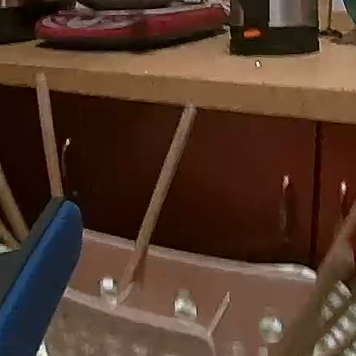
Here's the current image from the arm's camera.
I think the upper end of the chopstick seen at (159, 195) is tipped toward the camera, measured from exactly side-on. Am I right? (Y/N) Y
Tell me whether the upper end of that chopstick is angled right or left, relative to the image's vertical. right
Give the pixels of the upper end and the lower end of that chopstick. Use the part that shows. (192, 104) and (127, 285)
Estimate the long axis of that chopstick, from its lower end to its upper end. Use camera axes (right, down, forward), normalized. [0.34, -0.92, -0.21]
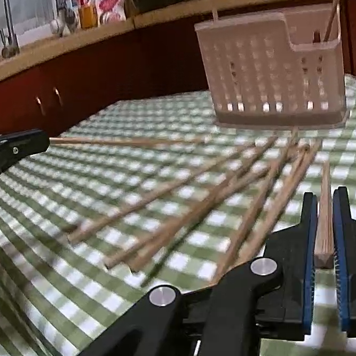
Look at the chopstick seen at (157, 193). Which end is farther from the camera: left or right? right
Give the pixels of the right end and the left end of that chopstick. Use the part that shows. (249, 145) and (69, 241)
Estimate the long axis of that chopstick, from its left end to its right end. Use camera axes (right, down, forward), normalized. [0.87, -0.45, 0.22]
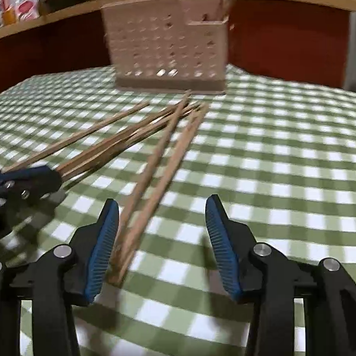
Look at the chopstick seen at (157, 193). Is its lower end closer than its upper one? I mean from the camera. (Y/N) Y
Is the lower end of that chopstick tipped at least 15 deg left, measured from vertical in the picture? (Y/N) Y
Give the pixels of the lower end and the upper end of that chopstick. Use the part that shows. (109, 282) and (204, 101)
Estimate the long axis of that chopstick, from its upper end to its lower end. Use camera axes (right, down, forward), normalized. [-0.30, 0.65, -0.70]
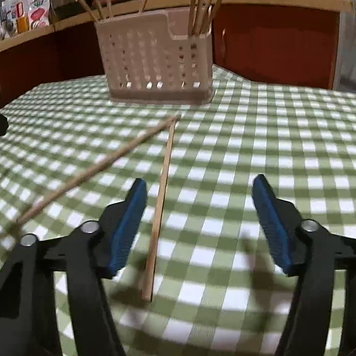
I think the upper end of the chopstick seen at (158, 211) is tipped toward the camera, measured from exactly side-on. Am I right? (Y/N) N
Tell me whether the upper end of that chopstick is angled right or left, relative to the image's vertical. right
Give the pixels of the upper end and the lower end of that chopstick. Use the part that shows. (174, 120) and (146, 301)
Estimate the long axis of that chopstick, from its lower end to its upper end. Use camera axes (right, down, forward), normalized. [0.07, -0.70, 0.71]
